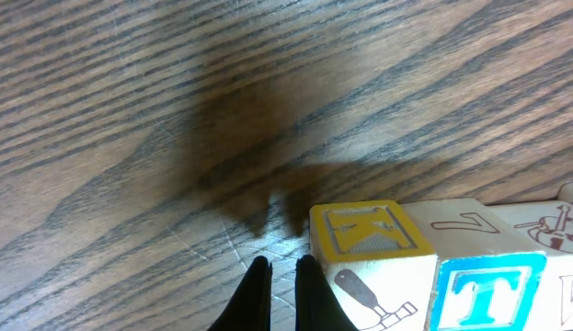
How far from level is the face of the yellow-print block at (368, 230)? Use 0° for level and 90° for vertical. 86°
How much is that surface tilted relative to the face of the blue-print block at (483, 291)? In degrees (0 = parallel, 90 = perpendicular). 82°
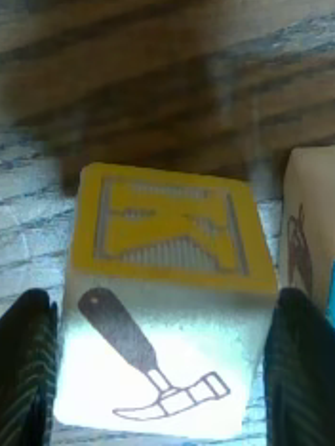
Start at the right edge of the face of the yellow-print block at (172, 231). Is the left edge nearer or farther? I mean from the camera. Nearer
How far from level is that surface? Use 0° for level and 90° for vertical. 85°
